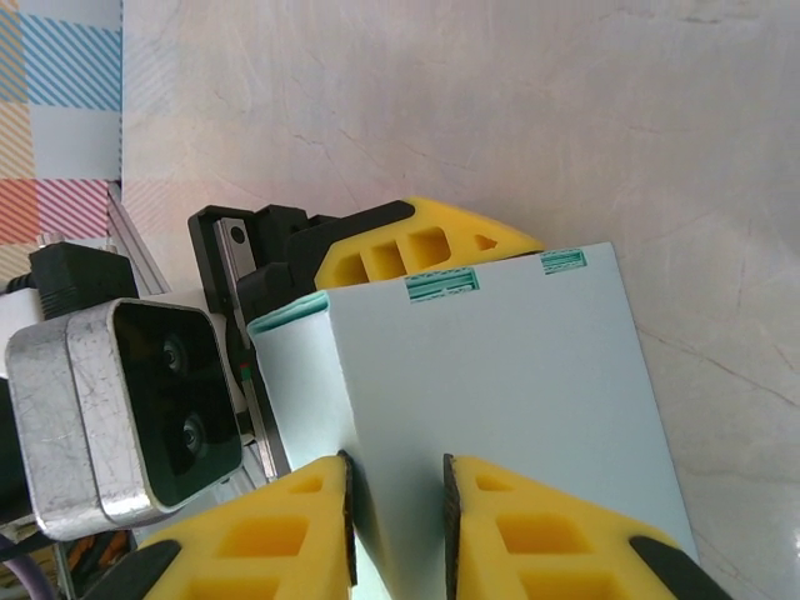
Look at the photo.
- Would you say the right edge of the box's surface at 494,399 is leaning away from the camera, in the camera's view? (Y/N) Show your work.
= Normal (right, down, forward): (0.60, -0.14, -0.78)
Result: Y
